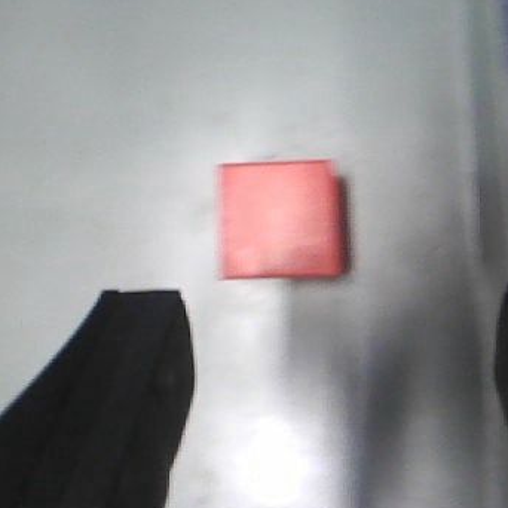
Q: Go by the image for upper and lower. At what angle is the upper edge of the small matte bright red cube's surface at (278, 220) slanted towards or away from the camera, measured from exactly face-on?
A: 3° away from the camera
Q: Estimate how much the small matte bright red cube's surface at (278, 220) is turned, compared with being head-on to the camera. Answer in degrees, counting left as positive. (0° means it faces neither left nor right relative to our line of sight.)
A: 9
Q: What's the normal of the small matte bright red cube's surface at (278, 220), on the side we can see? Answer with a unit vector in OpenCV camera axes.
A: x=-0.20, y=0.00, z=-0.98
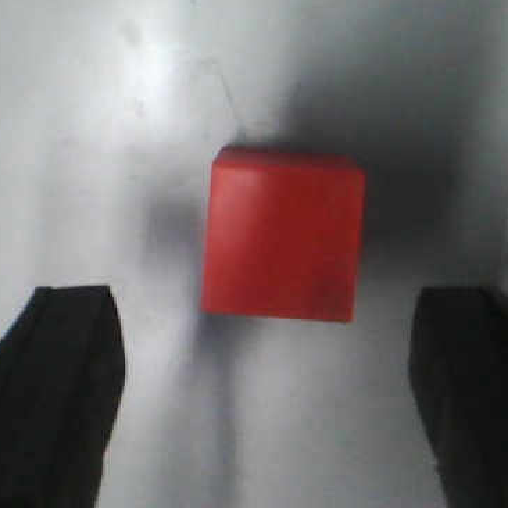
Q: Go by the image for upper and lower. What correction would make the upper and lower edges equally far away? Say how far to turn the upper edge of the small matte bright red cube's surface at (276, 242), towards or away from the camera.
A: Turn it 12° away from the camera
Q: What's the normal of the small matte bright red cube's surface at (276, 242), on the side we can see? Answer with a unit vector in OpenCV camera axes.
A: x=-0.06, y=0.23, z=-0.97
